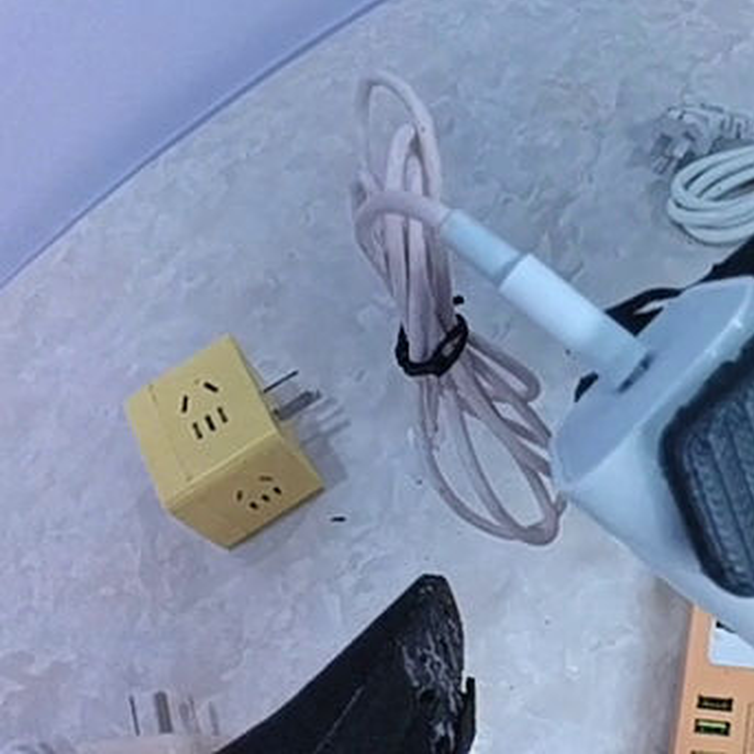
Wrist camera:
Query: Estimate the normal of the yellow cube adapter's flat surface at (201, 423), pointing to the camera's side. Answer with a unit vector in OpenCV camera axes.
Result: (-0.24, -0.44, -0.87)
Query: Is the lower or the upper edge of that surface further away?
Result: The upper edge.
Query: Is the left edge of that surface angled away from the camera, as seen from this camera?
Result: Yes.
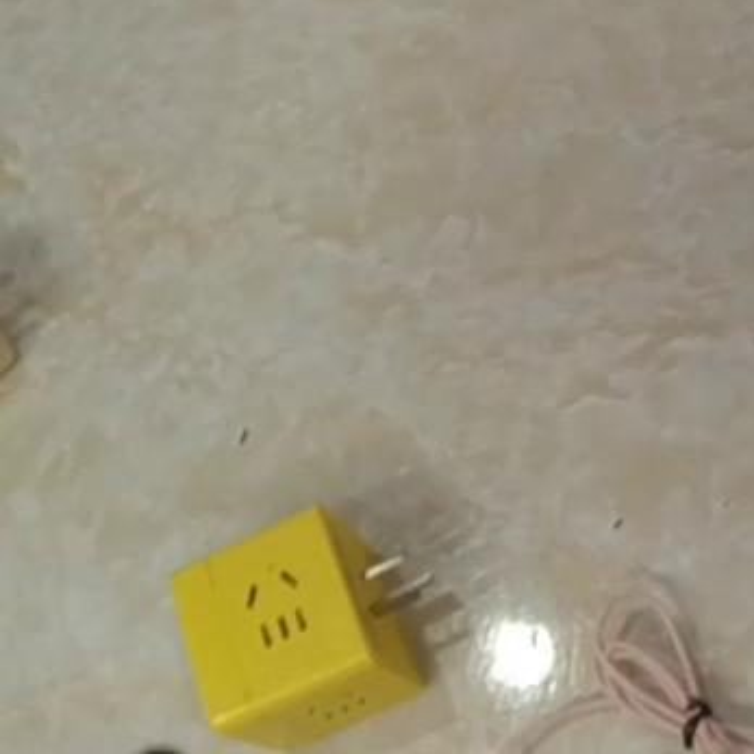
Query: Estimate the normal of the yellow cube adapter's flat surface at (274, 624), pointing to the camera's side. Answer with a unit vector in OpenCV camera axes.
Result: (-0.32, -0.40, -0.86)
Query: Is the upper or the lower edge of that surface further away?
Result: The upper edge.
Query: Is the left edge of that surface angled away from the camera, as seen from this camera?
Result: Yes.
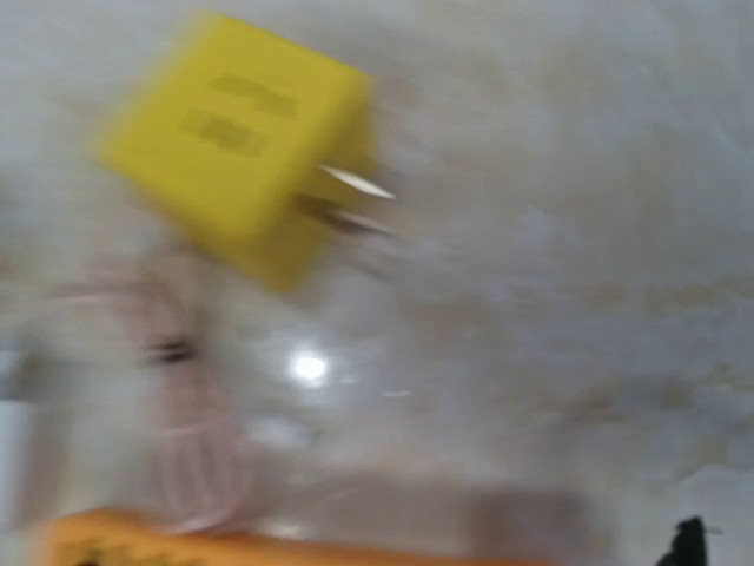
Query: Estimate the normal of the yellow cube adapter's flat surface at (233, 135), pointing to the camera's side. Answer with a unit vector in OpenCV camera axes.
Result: (-0.05, -0.29, -0.96)
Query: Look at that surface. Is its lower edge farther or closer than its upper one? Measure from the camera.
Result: Closer.
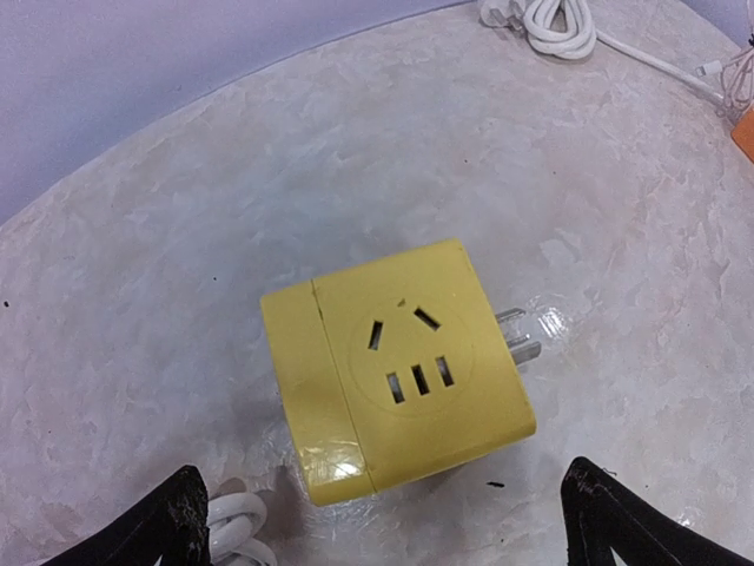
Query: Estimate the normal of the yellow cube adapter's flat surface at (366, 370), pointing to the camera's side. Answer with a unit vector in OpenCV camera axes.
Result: (-0.05, -0.41, -0.91)
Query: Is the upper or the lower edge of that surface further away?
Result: The upper edge.
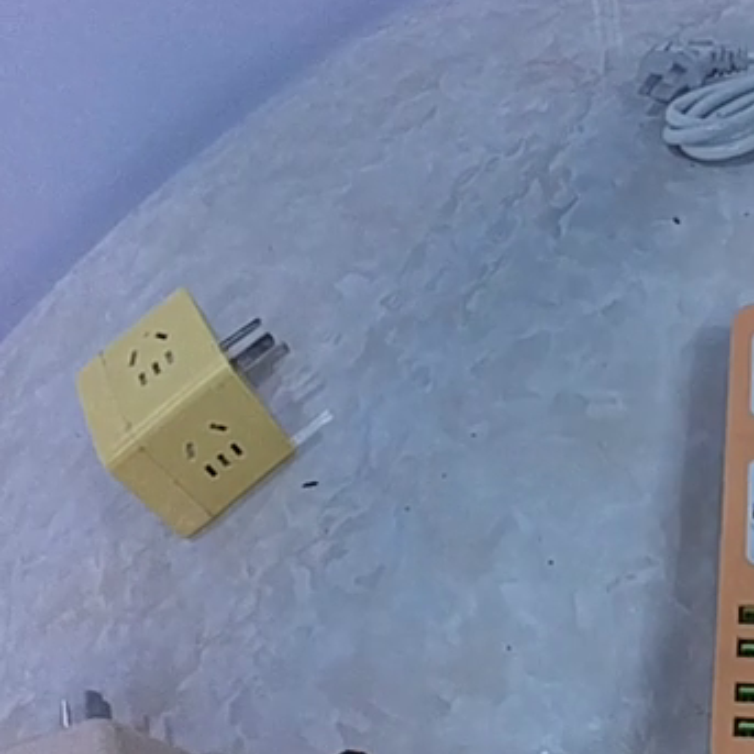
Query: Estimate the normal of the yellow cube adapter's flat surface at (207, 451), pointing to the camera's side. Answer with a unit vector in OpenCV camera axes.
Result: (0.47, 0.53, -0.71)
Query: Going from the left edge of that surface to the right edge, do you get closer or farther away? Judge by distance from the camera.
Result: Farther away.
